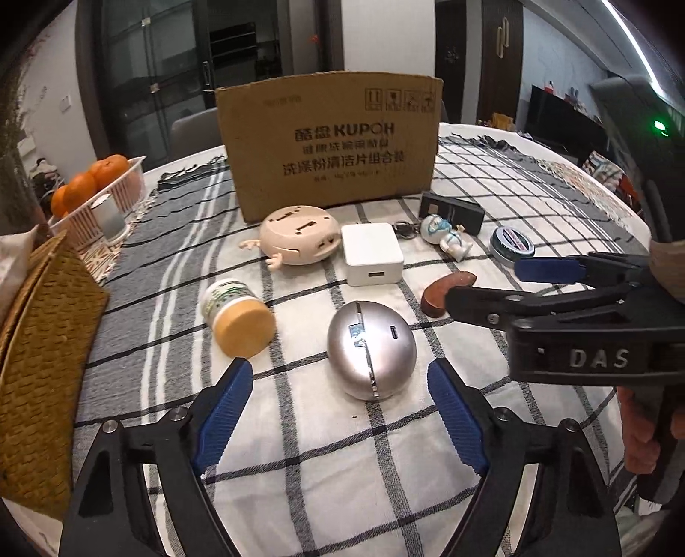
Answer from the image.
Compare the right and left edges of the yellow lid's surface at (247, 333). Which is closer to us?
Left
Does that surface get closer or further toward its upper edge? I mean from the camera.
Closer
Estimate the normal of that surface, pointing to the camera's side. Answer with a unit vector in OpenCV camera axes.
x=0.67, y=0.45, z=-0.59
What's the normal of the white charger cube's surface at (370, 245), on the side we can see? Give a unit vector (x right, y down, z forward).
x=-0.02, y=-0.69, z=-0.72
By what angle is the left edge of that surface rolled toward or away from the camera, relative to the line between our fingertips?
2° away
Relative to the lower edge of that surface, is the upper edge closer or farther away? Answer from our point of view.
Farther away
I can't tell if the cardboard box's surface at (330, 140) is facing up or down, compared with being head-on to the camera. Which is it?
Down
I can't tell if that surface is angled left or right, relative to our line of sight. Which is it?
Right
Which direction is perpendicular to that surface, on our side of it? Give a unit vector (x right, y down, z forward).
x=0.29, y=0.69, z=-0.66
